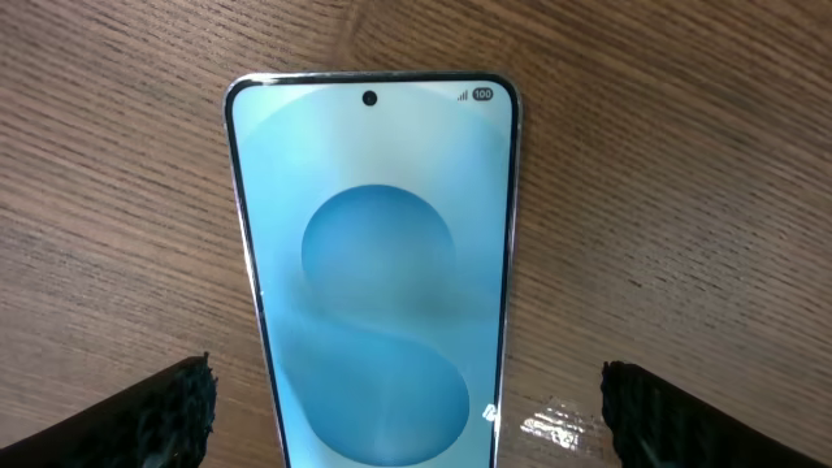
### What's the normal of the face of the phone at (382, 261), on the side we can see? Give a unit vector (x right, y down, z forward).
[-0.03, 0.35, -0.94]

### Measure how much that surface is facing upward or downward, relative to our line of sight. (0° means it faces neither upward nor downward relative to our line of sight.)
down by 24°

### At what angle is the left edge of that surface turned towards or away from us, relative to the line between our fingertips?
away by 1°

